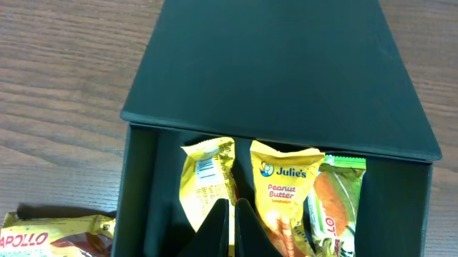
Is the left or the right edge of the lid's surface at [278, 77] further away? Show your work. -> Normal (right, down, forward): x=0.13, y=-0.50, z=-0.85
Result: Right
